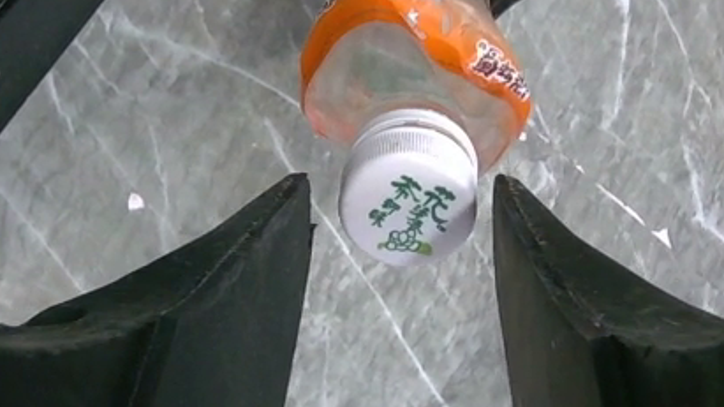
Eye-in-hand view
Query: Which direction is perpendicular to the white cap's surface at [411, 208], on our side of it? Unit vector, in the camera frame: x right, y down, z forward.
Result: (-0.04, 0.52, -0.85)
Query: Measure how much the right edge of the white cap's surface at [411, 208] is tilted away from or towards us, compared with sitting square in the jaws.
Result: away by 3°
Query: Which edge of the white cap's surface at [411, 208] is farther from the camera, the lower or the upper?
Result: lower
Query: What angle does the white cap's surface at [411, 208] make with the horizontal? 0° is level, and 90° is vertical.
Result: 27°
